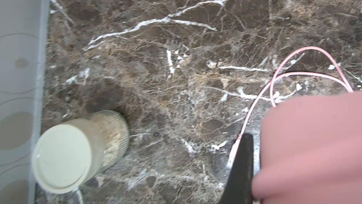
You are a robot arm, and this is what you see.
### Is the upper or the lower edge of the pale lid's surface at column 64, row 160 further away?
Lower.

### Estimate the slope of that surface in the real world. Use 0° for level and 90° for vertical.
2°.

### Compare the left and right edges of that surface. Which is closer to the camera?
Right.

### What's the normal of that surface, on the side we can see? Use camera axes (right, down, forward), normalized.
x=-0.41, y=0.20, z=-0.89

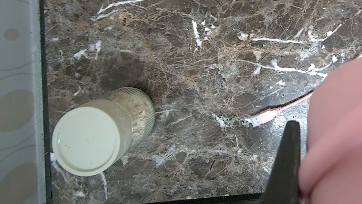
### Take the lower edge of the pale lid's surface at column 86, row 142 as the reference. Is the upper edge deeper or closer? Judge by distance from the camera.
Closer.

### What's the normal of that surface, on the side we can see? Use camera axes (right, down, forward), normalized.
x=-0.43, y=0.36, z=-0.83

